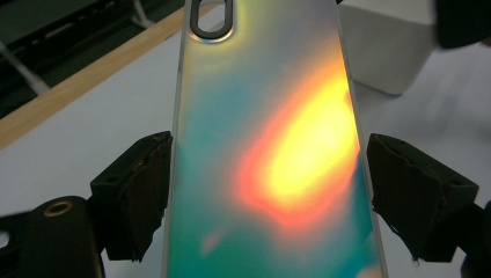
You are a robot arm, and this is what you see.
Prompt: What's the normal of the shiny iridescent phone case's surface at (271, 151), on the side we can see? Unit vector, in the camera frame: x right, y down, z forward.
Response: x=0.04, y=-0.28, z=-0.96

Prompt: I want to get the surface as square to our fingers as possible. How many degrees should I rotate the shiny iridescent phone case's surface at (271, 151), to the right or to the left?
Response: Turn it to the left by 3 degrees

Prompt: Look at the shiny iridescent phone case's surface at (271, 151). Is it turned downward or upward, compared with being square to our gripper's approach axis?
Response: Upward

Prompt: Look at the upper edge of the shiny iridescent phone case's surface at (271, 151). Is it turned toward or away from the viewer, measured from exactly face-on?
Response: Away from the viewer

